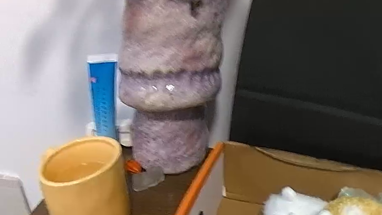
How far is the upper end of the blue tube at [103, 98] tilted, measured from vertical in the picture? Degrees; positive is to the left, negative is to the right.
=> 5
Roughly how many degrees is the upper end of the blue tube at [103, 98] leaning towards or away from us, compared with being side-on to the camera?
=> 14° towards
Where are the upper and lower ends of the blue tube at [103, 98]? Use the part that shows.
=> [101, 53] and [108, 143]
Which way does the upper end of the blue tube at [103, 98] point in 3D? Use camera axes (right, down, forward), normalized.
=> x=-0.03, y=-0.95, z=-0.31
